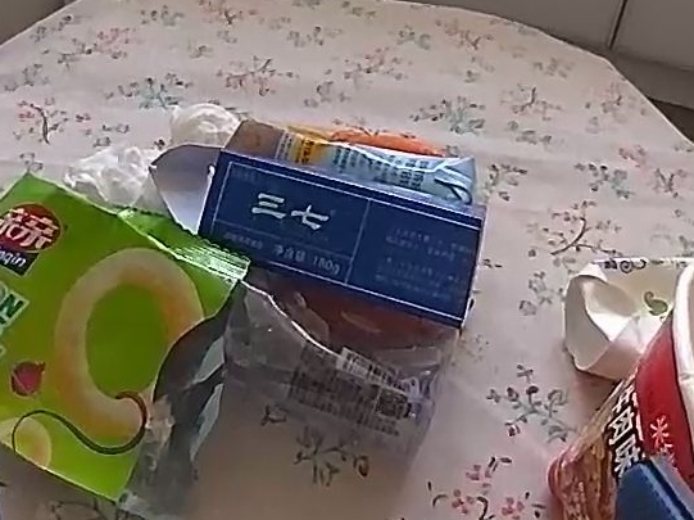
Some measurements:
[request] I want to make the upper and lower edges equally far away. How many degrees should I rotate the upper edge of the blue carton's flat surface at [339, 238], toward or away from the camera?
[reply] Turn it 6 deg toward the camera.
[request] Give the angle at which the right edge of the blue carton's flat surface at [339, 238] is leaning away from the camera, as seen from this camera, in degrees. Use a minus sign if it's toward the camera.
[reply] -15
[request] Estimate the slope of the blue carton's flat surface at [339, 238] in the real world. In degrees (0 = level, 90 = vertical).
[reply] 51 deg.
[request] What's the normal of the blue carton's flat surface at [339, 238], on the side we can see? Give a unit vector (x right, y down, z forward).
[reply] x=-0.24, y=-0.08, z=-0.97
